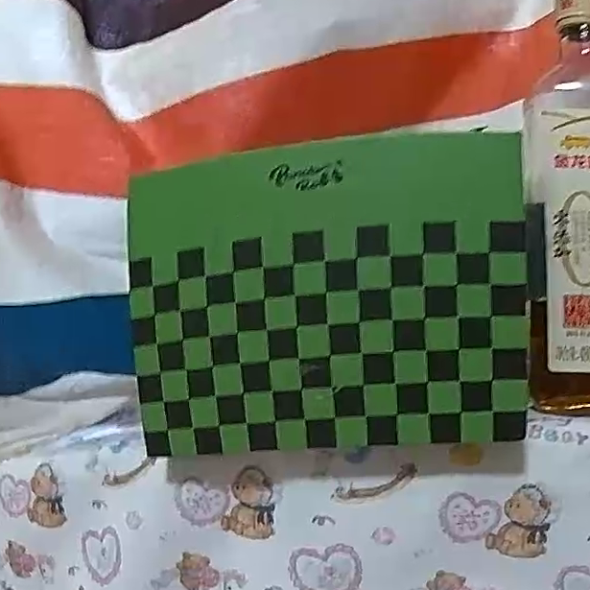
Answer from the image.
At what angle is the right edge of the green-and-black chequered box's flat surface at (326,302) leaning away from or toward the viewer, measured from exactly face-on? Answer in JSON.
{"direction": "toward", "degrees": 12}
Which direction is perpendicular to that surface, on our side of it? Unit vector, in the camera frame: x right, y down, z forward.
x=-0.25, y=0.00, z=-0.97
